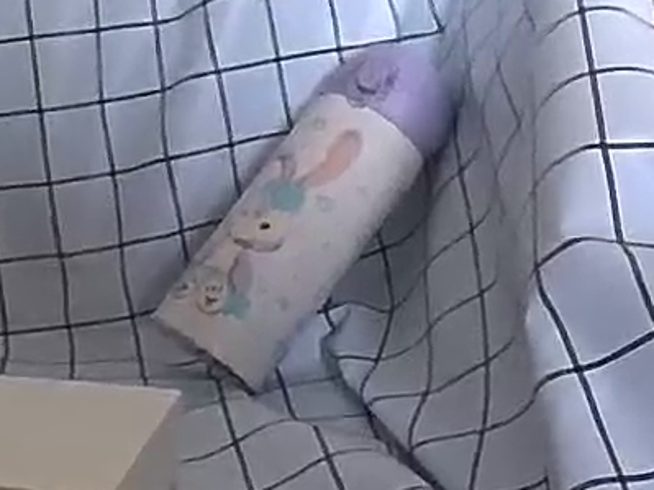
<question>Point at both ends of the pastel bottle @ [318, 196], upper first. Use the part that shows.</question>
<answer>[434, 40] and [204, 356]</answer>
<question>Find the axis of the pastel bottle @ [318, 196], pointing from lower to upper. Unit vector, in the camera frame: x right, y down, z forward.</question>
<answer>(0.56, -0.80, 0.23)</answer>
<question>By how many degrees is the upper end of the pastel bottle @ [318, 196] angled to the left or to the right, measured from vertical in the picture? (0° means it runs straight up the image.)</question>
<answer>36 degrees right</answer>
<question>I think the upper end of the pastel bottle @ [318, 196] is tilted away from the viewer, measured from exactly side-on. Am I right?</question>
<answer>yep</answer>
